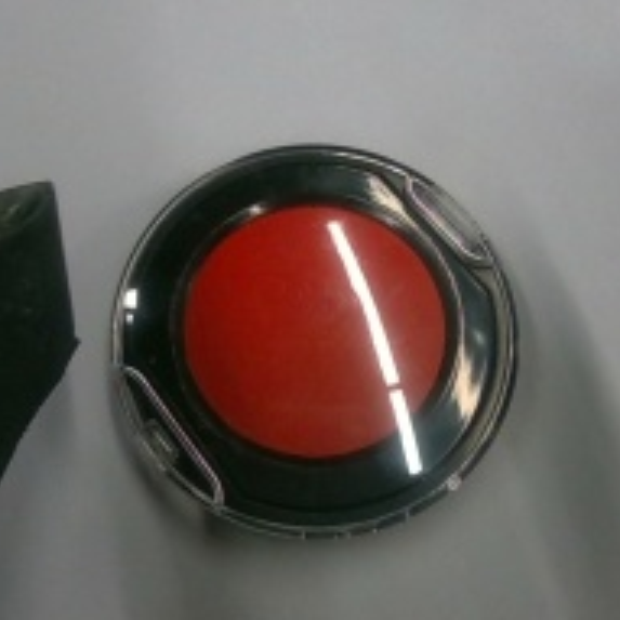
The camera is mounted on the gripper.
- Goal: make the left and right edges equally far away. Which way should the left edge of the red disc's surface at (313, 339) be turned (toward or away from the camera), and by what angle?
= turn it 3° away from the camera
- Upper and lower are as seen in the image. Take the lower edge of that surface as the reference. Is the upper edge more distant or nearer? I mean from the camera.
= more distant
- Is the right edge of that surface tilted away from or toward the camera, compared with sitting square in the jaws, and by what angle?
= 3° away
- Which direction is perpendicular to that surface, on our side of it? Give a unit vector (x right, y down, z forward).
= x=0.05, y=-0.30, z=-0.95
